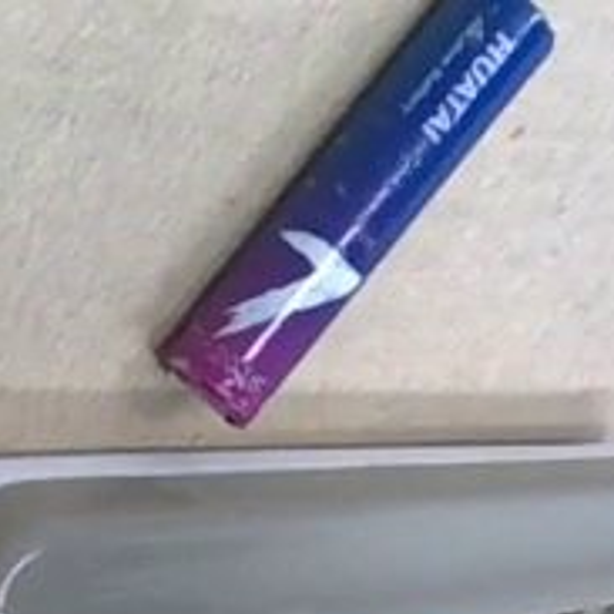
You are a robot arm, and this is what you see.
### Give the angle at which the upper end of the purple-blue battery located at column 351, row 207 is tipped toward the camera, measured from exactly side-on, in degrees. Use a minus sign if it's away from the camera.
-14

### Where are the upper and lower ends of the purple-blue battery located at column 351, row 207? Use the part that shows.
column 530, row 3 and column 193, row 388

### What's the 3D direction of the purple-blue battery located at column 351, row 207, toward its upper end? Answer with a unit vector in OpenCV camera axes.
[0.66, -0.73, 0.18]

